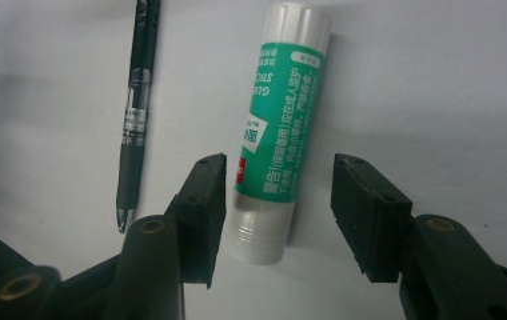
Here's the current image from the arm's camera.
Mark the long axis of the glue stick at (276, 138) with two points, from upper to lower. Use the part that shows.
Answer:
(305, 4) and (249, 262)
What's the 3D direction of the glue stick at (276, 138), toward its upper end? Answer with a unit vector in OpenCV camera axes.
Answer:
(0.21, -0.97, -0.11)
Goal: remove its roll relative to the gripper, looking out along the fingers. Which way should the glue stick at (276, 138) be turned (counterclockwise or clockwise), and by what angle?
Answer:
turn it CCW by 12 deg
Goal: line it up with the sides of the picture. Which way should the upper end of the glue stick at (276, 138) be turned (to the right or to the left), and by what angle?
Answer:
turn it left by 12 deg
